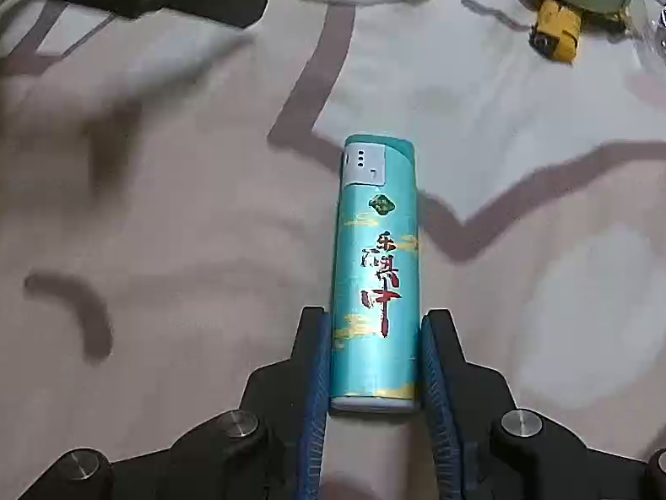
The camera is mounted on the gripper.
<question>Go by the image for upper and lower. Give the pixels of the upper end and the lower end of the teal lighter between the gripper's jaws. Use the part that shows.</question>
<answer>387,135 and 368,414</answer>
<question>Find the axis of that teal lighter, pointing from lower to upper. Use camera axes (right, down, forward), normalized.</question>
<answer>[0.11, -0.88, 0.46]</answer>
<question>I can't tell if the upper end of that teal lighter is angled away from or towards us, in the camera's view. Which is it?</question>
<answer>Away from us</answer>
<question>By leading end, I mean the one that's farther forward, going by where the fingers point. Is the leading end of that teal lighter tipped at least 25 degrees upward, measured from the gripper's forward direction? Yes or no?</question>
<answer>Yes</answer>
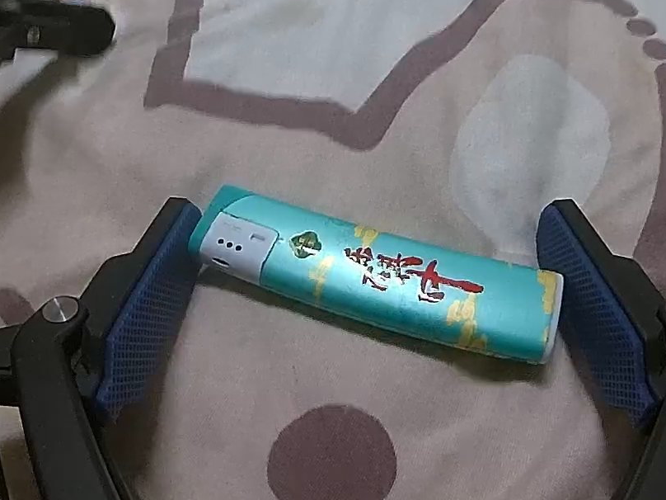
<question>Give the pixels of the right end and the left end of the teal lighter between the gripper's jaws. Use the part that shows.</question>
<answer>558,327 and 200,215</answer>
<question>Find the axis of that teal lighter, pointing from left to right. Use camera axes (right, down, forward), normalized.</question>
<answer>[0.92, 0.31, -0.26]</answer>
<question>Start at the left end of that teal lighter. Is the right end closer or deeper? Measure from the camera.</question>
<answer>Closer</answer>
